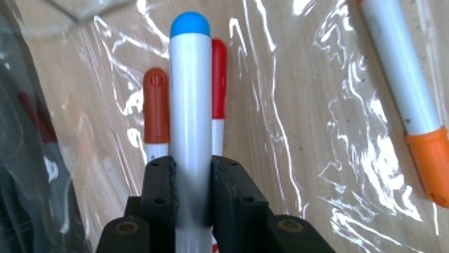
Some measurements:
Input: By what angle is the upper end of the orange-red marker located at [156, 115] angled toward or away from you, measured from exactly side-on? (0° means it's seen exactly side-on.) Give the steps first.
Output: Ends: upper [154, 68]; lower [158, 160]
Axis, lower to upper (right, down, forward): x=-0.03, y=-1.00, z=0.01
Result: Away by 3°.
